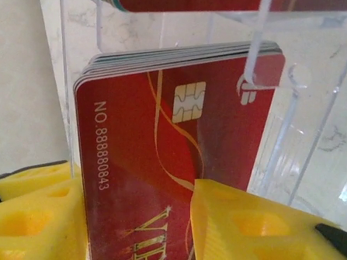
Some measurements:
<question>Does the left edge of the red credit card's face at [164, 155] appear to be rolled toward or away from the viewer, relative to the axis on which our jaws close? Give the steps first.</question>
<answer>Normal (right, down, forward): (0.47, 0.53, -0.70)
Line between the fingertips: (1.00, -0.01, 0.10)
Result: toward</answer>
